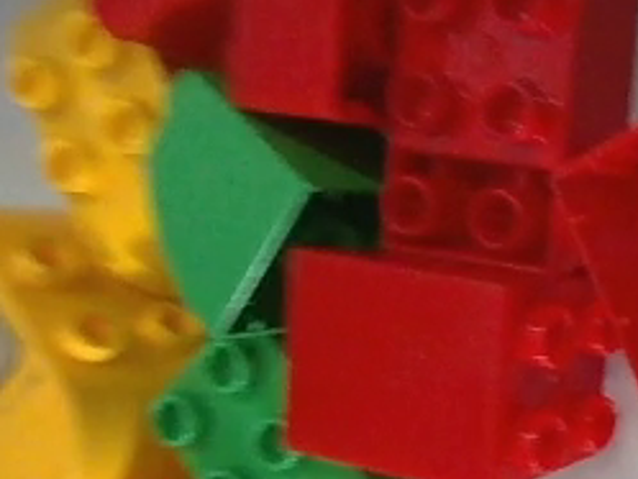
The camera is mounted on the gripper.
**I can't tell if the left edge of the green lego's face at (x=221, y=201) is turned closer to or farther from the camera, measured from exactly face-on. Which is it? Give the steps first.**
Normal (right, down, forward): [-0.69, 0.01, -0.72]
Result: Farther

